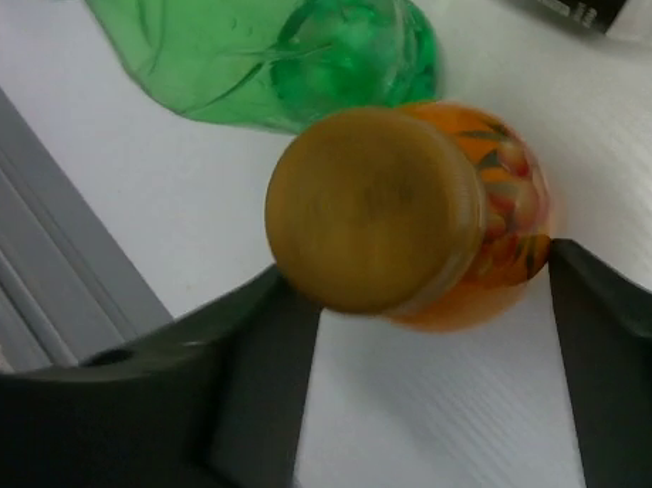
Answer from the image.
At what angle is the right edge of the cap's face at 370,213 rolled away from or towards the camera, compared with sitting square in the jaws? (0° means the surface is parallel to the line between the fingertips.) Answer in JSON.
{"direction": "towards", "degrees": 9}
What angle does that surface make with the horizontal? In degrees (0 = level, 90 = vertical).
6 deg
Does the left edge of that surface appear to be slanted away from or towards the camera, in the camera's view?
away
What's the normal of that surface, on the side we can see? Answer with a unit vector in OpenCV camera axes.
x=-0.36, y=0.02, z=-0.93
